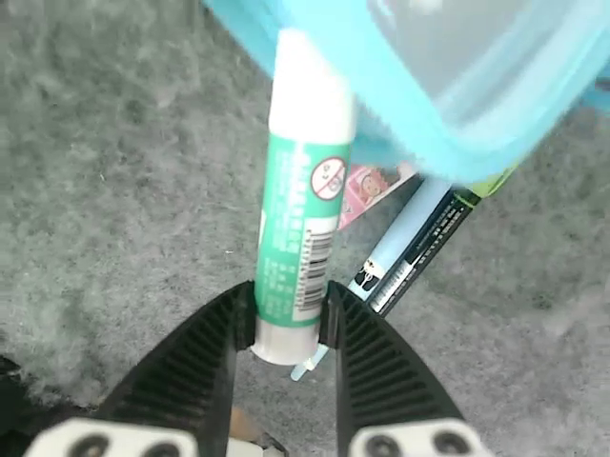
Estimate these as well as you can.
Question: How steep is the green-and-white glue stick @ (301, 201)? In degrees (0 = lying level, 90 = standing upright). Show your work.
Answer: Ends: lower (280, 364); upper (322, 32)
Axis, upper to lower (right, down, forward): x=-0.12, y=0.92, z=0.37
Up: x=0.01, y=0.40, z=-0.92
Result: 1 degree

